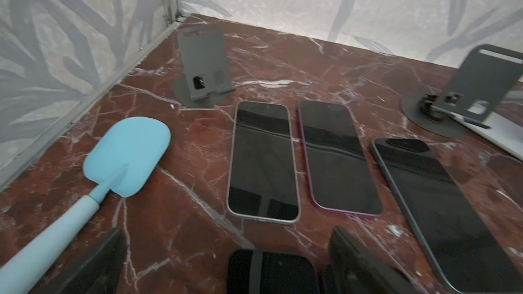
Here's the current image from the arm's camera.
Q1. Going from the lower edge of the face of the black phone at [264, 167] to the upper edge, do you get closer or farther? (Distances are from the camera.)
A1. Farther.

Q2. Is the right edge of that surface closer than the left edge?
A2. Nope.

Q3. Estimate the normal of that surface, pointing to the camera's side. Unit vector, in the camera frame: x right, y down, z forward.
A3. (0.18, -0.58, -0.80)

